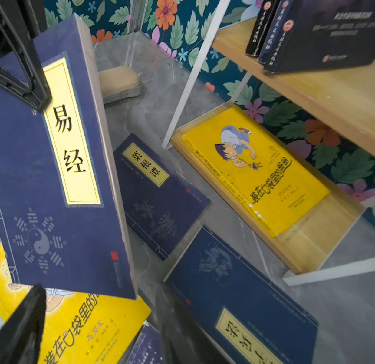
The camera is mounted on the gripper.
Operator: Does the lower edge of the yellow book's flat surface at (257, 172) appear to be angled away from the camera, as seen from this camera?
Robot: no
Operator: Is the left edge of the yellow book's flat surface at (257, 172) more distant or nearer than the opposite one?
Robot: nearer
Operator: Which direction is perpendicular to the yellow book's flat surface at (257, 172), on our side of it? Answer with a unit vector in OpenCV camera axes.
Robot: x=0.38, y=-0.48, z=-0.79
